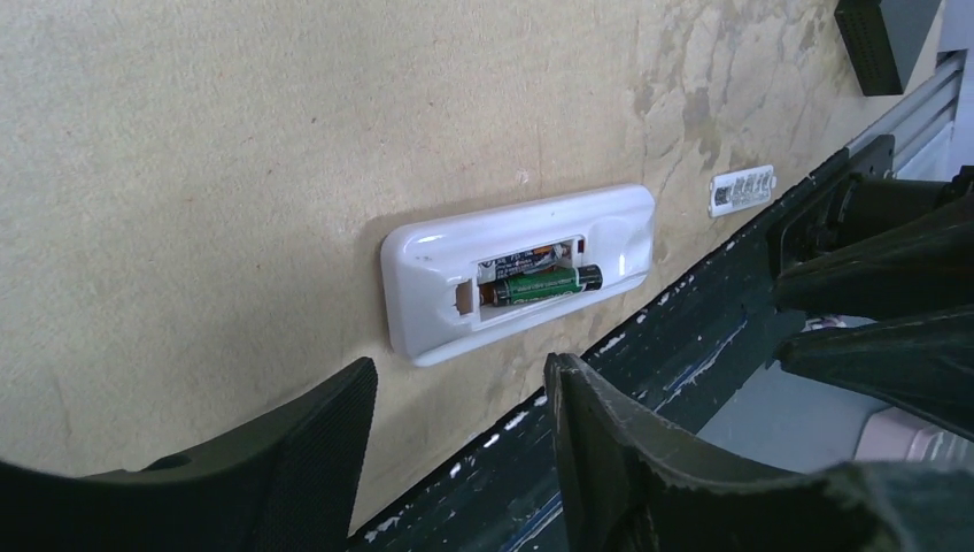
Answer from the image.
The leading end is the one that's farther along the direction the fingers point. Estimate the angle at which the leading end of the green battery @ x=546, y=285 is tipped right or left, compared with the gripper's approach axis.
74° right
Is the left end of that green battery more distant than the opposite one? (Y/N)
N
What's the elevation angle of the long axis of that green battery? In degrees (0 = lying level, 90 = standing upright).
20°
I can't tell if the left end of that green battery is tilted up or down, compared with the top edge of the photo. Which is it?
down
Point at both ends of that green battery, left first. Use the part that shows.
x=491, y=295 and x=601, y=275
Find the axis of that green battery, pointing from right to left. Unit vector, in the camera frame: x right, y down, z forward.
(-0.96, 0.16, -0.23)
